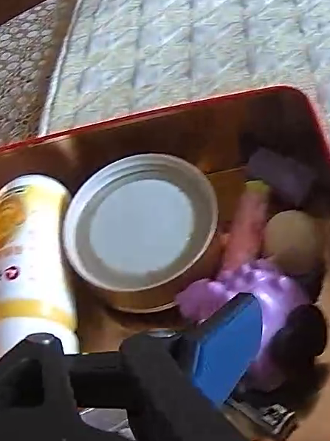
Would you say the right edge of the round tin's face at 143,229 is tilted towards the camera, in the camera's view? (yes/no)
yes
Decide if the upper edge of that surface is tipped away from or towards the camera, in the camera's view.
away
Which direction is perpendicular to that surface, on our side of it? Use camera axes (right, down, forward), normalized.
x=-0.24, y=-0.54, z=-0.81
